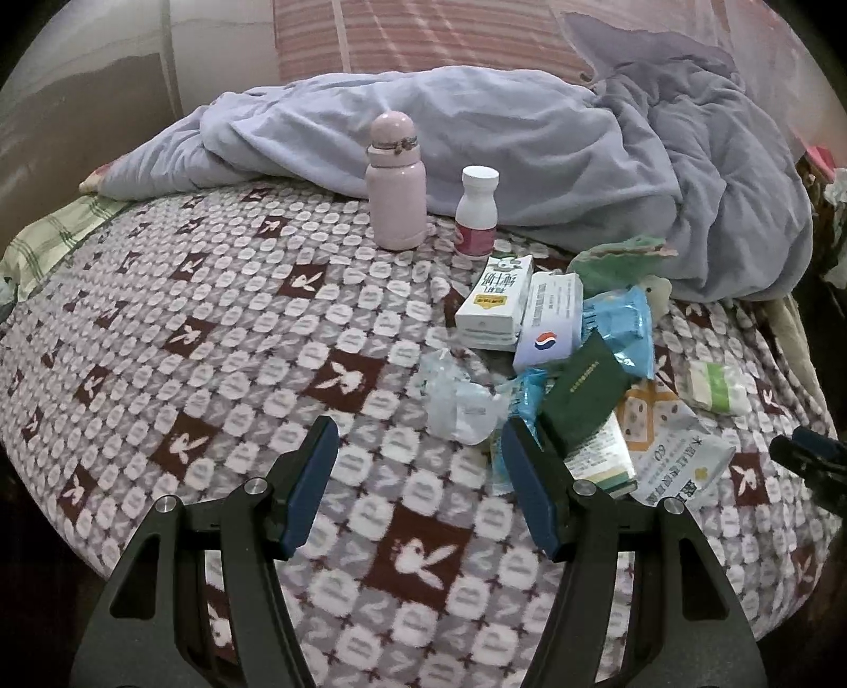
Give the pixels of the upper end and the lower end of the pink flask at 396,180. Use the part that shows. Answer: 394,110 and 398,251
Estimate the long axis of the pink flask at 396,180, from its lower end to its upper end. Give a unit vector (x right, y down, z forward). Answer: (0.01, -0.71, -0.70)
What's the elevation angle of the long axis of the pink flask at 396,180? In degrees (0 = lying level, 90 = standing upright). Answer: 88°.
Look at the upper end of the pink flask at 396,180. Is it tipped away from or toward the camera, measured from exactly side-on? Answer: Toward the camera.
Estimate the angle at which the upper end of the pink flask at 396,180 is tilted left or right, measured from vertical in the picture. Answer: Left by 1°.
